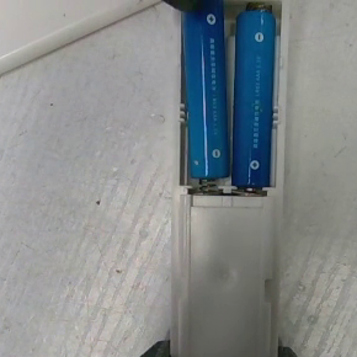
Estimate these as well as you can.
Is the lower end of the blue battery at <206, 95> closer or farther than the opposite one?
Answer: Closer.
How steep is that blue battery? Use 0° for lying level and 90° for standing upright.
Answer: 2°.
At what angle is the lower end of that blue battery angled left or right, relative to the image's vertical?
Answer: Right by 4°.
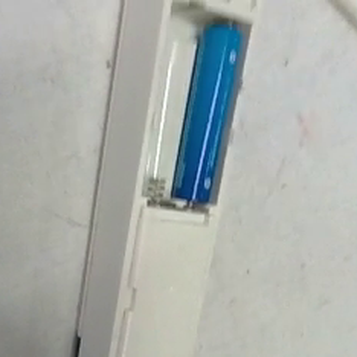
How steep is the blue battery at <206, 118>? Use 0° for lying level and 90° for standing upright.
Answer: 2°.
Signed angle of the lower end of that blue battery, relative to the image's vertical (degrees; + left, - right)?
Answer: 11
